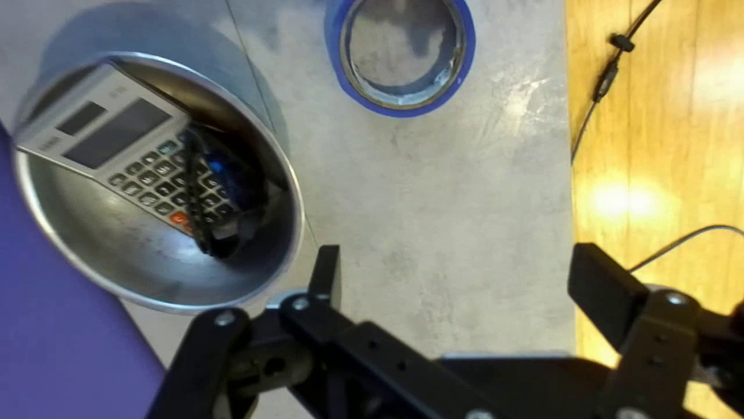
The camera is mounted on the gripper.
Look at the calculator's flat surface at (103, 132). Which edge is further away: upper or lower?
the lower edge
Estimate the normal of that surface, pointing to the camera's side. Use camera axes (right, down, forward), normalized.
[0.16, 0.83, -0.54]
